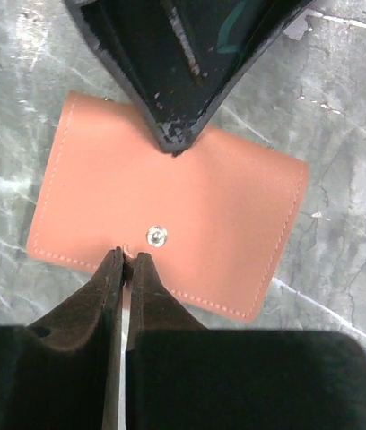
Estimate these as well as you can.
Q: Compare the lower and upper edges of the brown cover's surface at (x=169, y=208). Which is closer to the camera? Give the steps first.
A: Normal (right, down, forward): x=0.06, y=0.18, z=-0.98
Result: Upper
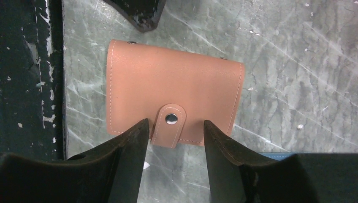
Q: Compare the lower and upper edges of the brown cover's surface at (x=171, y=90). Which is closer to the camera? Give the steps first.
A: Normal (right, down, forward): x=-0.01, y=0.29, z=-0.96
Result: Upper
